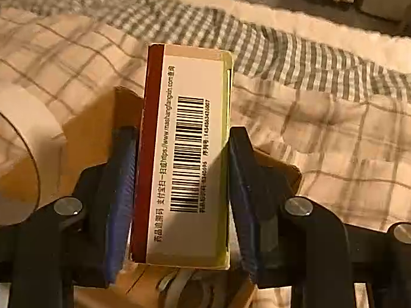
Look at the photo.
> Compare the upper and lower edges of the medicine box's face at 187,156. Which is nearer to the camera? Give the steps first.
Normal (right, down, forward): (0.08, -0.22, -0.97)
Result: Lower.
